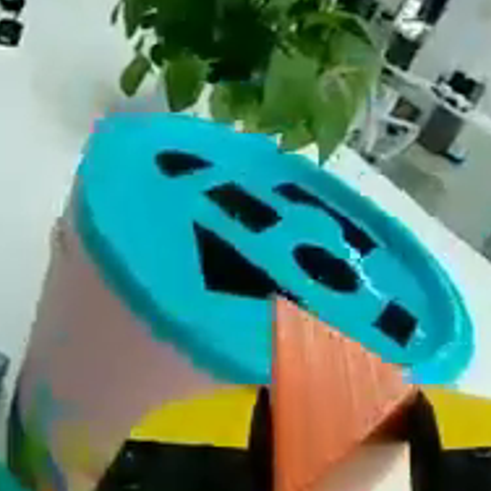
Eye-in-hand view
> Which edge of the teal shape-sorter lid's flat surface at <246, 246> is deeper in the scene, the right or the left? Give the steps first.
Normal (right, down, forward): (0.46, -0.75, -0.47)
Result: Right.
